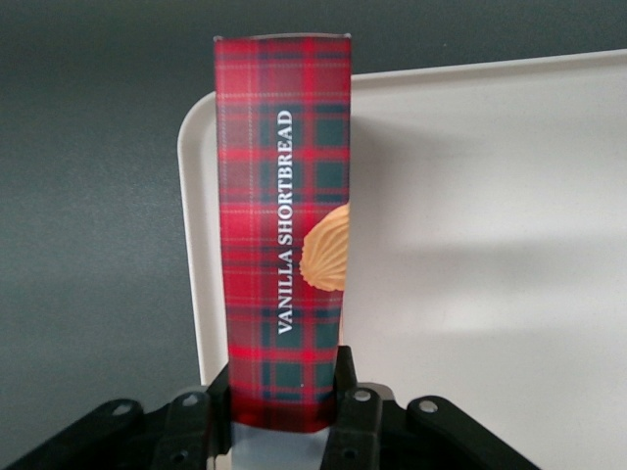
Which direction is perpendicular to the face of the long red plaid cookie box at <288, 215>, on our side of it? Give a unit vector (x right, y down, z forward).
(-0.04, 0.15, -0.99)
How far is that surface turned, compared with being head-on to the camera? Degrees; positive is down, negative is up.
6
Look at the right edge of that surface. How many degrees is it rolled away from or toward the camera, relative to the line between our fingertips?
Toward the camera by 2°
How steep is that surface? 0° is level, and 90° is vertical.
7°
